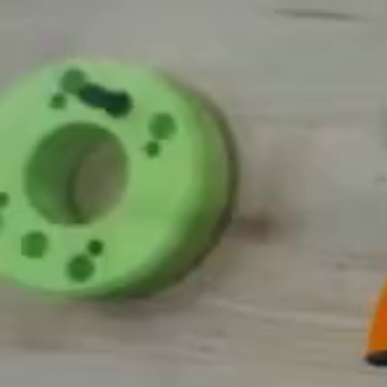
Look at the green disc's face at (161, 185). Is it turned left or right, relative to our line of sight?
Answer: Left
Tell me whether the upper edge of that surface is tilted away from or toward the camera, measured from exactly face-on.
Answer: Away
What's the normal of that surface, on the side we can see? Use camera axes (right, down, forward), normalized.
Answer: (-0.56, -0.19, -0.80)
